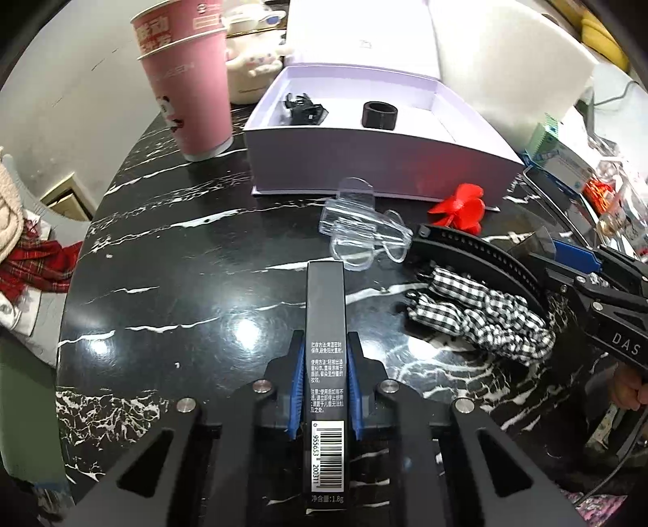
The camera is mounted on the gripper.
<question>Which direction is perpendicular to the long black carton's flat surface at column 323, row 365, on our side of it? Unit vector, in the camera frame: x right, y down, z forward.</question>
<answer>x=-0.03, y=-0.55, z=-0.83</answer>
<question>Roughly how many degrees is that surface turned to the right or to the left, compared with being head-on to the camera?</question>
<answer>Left by 2°</answer>
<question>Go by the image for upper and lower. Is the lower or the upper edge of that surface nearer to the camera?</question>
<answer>Lower</answer>
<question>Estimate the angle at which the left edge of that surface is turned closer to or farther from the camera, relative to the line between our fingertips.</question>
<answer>Farther by 3°</answer>
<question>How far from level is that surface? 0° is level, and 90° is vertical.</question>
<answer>3°</answer>
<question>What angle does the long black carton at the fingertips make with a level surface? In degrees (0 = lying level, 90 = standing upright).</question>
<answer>0°</answer>
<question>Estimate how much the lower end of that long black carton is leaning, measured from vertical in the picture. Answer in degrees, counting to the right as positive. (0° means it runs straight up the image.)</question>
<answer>0</answer>
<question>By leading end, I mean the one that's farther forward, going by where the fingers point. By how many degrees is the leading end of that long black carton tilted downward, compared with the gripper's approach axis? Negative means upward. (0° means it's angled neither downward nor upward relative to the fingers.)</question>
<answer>-44</answer>
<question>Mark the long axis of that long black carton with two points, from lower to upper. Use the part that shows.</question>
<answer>column 325, row 512 and column 324, row 260</answer>
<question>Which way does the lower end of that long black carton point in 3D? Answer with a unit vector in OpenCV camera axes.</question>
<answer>x=0.00, y=0.84, z=-0.55</answer>
